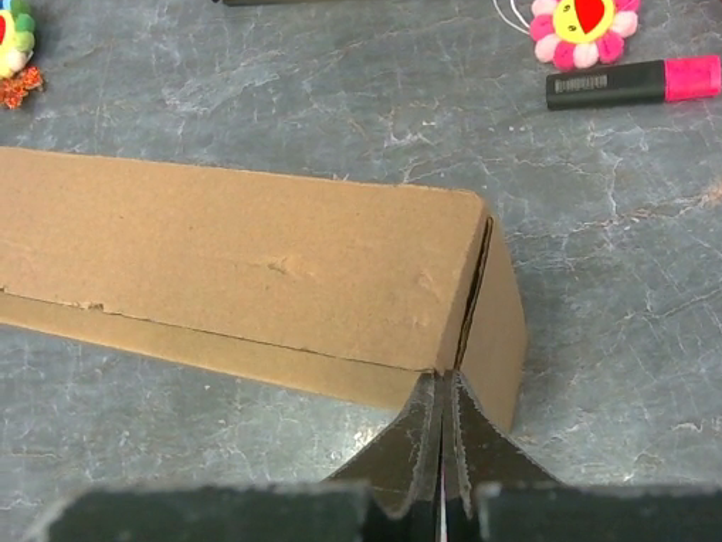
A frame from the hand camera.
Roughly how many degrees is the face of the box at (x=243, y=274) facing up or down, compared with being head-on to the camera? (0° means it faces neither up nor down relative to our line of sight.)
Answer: Up by 30°
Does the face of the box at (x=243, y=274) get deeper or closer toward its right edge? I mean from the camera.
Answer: Closer
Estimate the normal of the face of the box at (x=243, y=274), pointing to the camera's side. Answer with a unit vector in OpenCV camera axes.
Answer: [-0.31, -0.44, -0.84]
